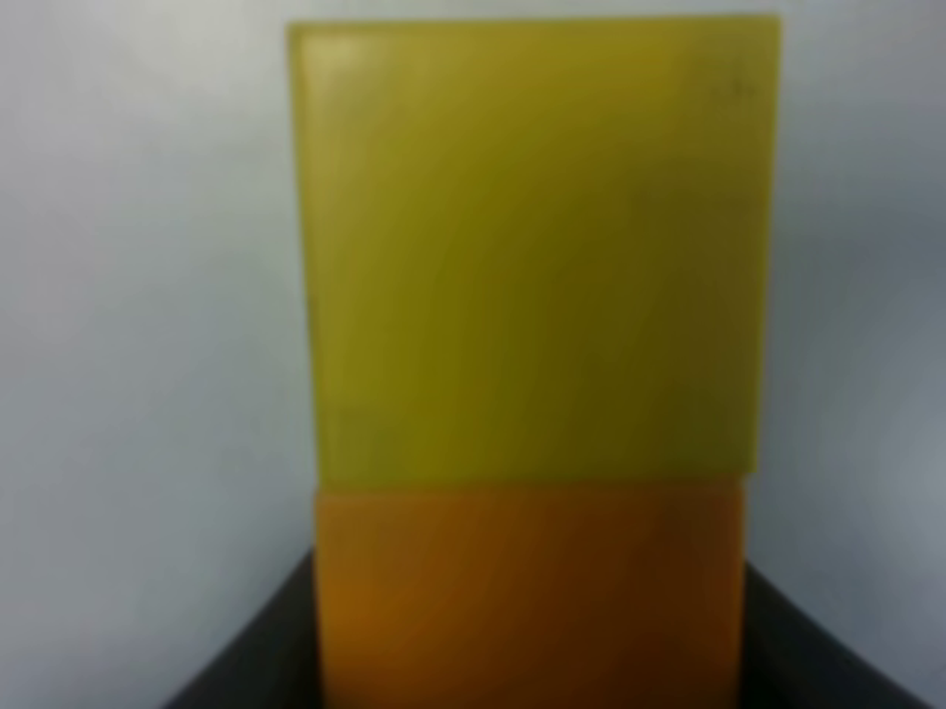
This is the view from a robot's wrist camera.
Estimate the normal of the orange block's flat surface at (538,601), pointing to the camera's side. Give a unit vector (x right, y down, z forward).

(0.01, 0.23, -0.97)

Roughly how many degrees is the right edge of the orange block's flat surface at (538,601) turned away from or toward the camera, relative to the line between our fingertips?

toward the camera by 1°

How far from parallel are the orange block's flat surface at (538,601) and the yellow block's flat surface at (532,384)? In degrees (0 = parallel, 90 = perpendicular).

2°

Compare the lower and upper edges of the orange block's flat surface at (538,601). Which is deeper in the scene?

the lower edge

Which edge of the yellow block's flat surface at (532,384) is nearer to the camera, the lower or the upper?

the upper edge

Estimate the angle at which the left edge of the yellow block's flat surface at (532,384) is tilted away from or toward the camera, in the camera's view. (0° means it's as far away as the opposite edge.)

toward the camera by 5°

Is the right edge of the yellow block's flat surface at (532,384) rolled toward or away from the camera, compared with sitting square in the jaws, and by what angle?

0°

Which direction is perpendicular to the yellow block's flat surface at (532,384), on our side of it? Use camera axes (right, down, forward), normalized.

(0.02, 0.26, -0.96)

